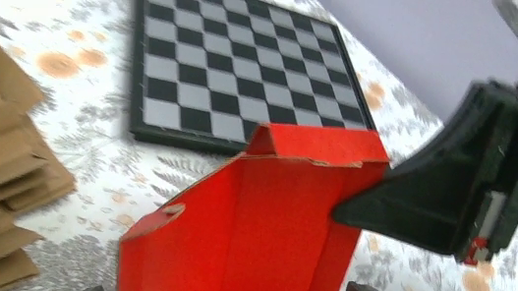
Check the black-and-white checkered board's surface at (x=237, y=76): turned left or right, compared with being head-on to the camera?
Right

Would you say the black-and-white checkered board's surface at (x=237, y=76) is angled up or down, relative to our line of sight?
Up

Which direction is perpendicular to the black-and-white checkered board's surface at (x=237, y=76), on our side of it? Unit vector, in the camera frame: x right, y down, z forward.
[0.39, -0.67, -0.64]

